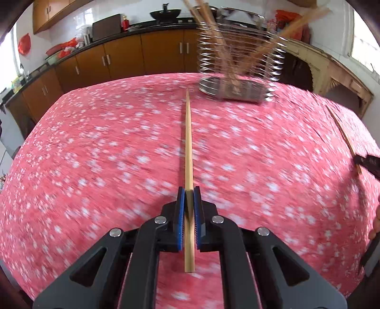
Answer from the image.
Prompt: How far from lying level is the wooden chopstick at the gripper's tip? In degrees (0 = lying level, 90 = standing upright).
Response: 1°

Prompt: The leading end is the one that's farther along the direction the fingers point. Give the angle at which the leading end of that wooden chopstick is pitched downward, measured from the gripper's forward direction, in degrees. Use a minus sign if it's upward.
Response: -34

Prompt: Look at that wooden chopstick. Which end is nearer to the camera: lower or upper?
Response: the lower end

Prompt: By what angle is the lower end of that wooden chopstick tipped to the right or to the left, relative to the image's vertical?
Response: 1° to the right

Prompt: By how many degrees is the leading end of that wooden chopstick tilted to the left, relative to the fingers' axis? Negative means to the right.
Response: 1

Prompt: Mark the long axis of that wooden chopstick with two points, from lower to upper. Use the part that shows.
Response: (x=190, y=272) and (x=188, y=89)

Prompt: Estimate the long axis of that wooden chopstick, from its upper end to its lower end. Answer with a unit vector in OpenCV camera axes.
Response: [0.01, 0.76, -0.65]

